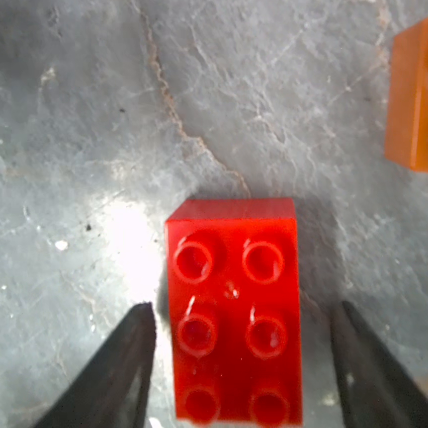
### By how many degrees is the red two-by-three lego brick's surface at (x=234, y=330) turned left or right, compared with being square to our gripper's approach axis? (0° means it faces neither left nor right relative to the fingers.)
6 degrees left

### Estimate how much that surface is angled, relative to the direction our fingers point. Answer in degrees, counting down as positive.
-24

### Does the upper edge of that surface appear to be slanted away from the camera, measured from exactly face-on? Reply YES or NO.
NO

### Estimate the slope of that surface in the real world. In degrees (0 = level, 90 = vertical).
1 degree

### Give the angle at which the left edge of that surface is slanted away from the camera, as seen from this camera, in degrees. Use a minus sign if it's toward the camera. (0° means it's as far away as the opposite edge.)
8

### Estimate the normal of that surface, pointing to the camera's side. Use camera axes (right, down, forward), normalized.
x=-0.18, y=0.27, z=-0.95

